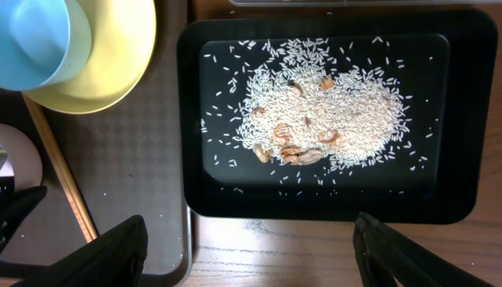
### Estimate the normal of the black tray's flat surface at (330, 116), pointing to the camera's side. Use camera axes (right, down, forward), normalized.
x=-0.08, y=0.16, z=-0.98

